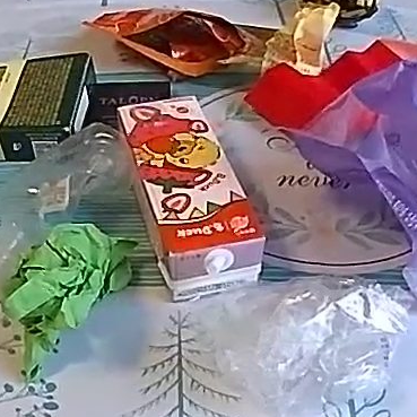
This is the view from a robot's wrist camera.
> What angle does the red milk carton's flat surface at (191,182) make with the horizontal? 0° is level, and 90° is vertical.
3 deg
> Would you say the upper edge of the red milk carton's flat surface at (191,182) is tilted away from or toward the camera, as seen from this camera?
away from the camera
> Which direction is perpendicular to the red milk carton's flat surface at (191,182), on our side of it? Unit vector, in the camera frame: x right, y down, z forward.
(0.04, -0.73, -0.69)
